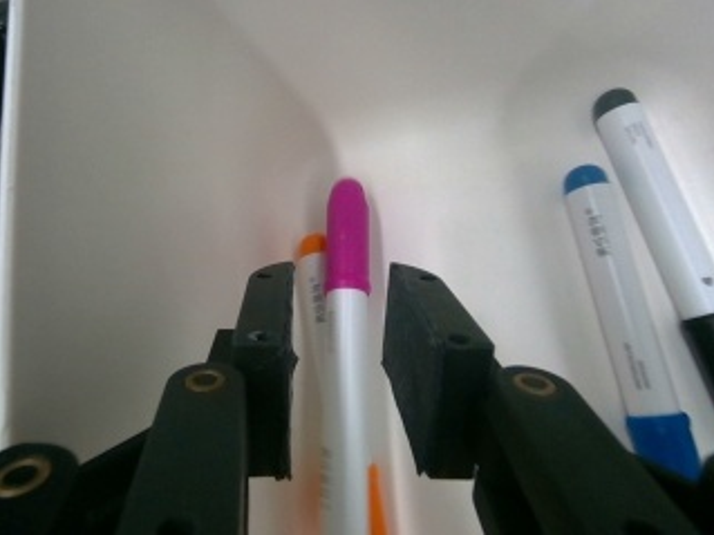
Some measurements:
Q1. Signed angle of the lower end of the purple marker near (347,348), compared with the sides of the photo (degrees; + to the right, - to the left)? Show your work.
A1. Ends: lower (345,534); upper (347,180)
Result: 0

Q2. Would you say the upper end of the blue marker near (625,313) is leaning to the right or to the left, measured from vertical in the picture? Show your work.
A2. Ends: upper (582,166); lower (673,480)
Result: to the left

